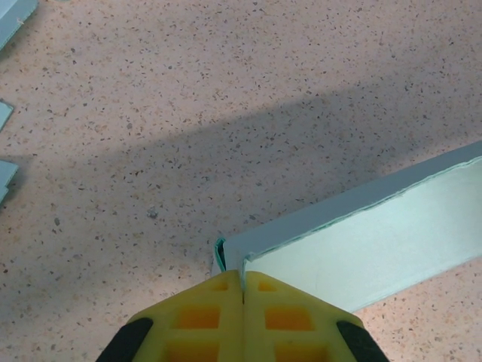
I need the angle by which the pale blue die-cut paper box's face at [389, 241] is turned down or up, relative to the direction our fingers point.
Up by 24°.
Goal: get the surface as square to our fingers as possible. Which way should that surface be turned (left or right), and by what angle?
Turn it left by 14°.
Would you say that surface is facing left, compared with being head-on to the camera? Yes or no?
No.
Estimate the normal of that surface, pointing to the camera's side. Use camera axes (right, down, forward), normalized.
(0.20, 0.05, -0.98)
